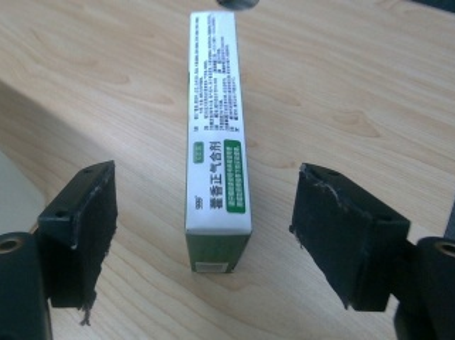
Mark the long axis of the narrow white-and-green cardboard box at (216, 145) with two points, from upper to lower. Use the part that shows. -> (212, 10) and (218, 272)
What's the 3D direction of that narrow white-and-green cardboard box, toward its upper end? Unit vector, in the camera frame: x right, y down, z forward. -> [-0.04, -0.89, 0.45]
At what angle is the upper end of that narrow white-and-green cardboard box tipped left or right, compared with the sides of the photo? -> Left by 1 degree
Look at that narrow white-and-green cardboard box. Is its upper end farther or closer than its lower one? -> Farther
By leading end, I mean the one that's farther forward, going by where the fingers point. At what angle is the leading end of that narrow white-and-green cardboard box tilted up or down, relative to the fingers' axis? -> Up by 45 degrees
